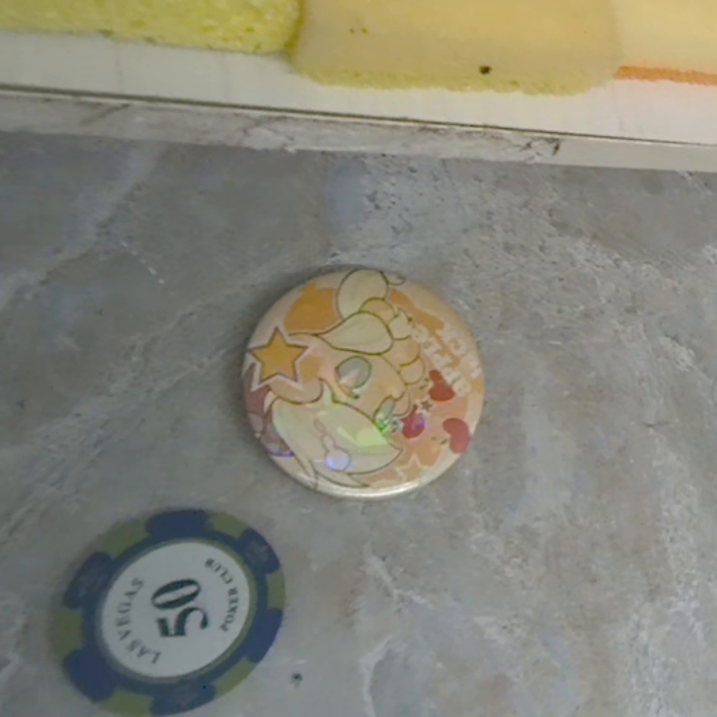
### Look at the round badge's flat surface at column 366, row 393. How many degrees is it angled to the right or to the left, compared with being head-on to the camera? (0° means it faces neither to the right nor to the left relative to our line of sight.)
To the right by 16°

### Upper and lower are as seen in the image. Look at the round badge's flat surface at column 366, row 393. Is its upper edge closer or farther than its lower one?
Farther

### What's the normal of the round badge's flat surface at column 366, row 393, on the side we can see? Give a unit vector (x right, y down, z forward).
[0.27, -0.27, -0.92]

